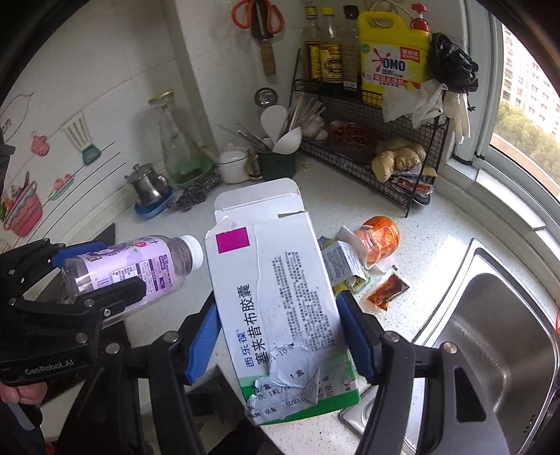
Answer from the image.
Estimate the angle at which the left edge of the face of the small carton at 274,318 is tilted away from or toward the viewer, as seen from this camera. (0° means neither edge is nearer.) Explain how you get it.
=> Normal (right, down, forward): x=-0.09, y=-0.38, z=-0.92
Result: 7° away.
